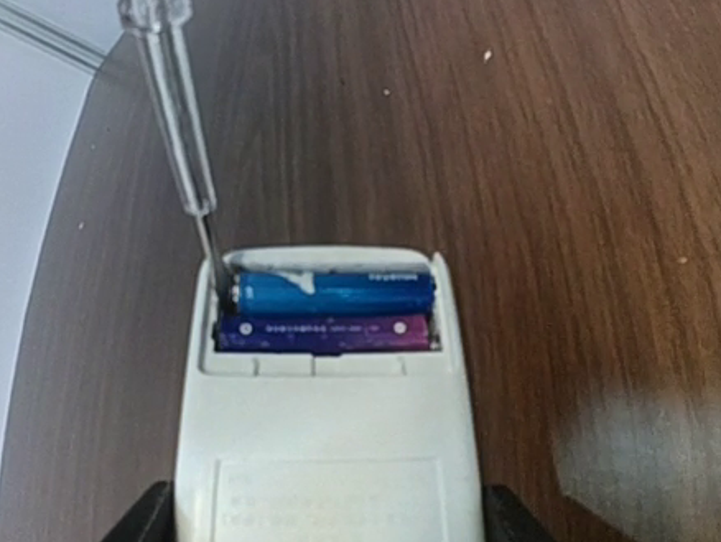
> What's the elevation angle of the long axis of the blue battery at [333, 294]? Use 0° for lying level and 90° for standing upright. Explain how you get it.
Ends: left [232, 297]; right [433, 290]
Axis, right to left (right, down, forward): (-0.99, 0.03, -0.10)
Up: (-0.69, -0.30, -0.66)
Result: 48 deg
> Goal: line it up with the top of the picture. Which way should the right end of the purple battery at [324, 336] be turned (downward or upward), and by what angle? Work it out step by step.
Ends: right [430, 333]; left [218, 336]
Result: turn it 1 deg down
